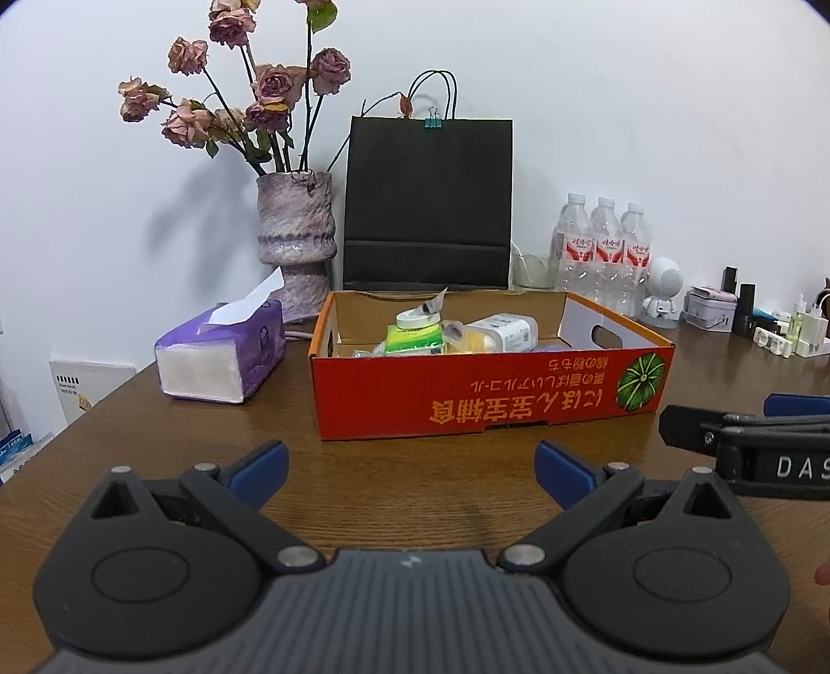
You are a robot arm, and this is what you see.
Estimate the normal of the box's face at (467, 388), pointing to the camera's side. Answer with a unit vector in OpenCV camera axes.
x=0.13, y=0.36, z=-0.92
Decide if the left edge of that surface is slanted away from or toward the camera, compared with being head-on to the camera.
Toward
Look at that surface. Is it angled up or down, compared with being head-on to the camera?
Down
